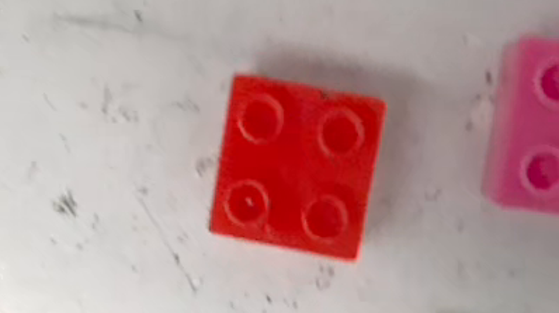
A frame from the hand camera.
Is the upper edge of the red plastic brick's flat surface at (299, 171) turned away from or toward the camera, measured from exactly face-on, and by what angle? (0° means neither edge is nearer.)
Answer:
7° toward.
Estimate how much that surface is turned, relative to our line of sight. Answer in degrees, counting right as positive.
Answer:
0
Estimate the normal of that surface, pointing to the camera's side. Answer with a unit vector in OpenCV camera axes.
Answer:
[-0.02, 0.10, -0.99]
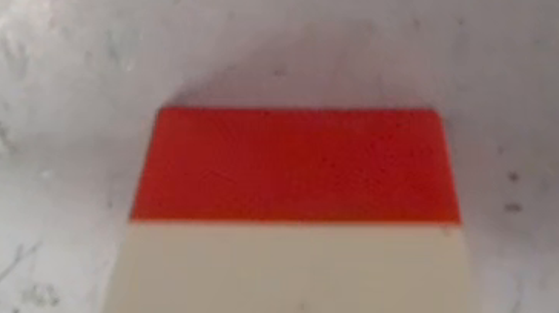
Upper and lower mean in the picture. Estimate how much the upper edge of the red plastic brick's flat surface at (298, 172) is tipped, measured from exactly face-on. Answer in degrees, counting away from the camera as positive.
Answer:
42
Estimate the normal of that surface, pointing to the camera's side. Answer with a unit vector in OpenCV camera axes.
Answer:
[-0.04, -0.68, -0.73]
